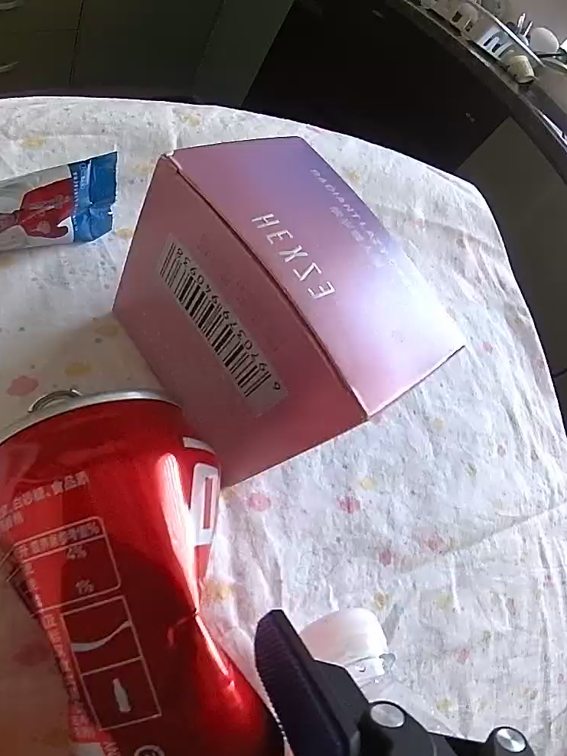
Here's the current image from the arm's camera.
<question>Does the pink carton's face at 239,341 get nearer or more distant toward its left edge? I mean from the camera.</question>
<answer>More distant</answer>
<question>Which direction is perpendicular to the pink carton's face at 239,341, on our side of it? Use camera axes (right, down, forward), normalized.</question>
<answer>(-0.68, 0.37, -0.63)</answer>
